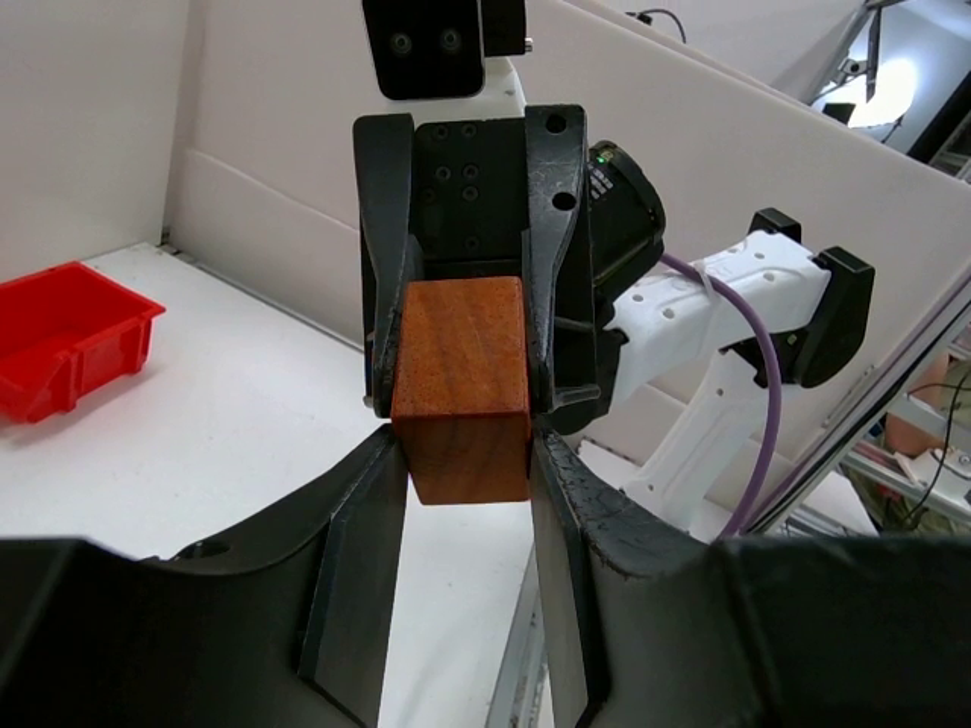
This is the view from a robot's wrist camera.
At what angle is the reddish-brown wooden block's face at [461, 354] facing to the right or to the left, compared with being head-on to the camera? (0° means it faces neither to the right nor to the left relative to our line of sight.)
7 degrees left.
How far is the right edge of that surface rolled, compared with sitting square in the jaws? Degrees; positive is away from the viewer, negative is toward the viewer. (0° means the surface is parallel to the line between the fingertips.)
-3
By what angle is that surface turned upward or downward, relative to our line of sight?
38 degrees up.
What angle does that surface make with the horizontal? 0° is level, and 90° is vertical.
34 degrees.
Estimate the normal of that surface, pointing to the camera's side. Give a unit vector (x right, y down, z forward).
[-0.06, -0.60, -0.79]
